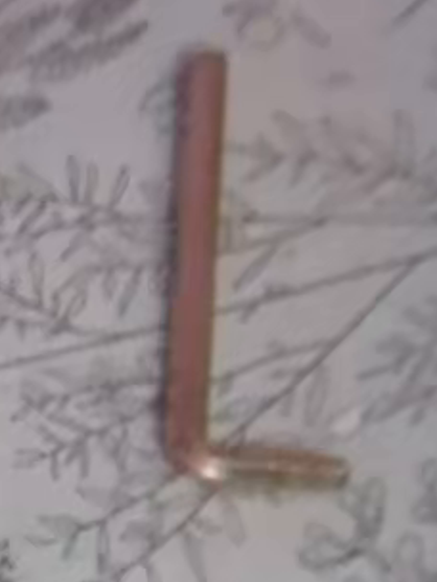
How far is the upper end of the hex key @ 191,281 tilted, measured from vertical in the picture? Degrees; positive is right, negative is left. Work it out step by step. Ends: upper 200,49; lower 183,501
Result: 2
